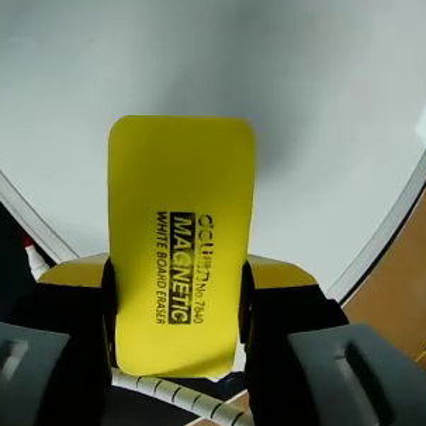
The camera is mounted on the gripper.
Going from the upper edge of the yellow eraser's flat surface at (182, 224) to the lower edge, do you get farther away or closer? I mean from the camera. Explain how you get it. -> Normal (right, down, forward): [0.13, 0.13, -0.98]
Result: farther away
